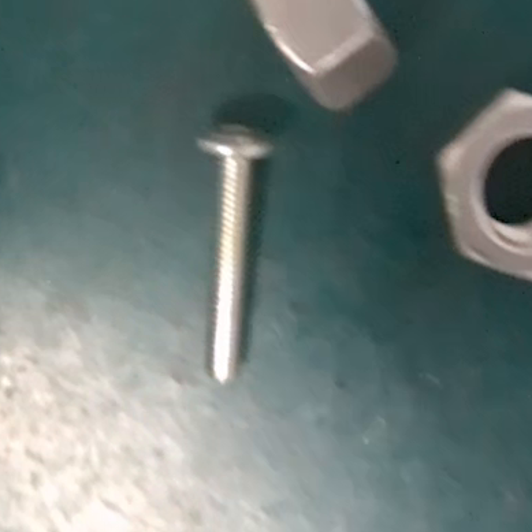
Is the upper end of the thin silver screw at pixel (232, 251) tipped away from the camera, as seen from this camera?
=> no
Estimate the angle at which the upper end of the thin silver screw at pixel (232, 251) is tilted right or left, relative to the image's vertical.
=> right by 4°
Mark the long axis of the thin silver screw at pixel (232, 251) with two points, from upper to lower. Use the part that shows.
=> (240, 125) and (223, 382)
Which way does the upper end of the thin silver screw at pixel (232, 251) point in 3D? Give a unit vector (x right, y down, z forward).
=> (0.08, -0.96, -0.27)
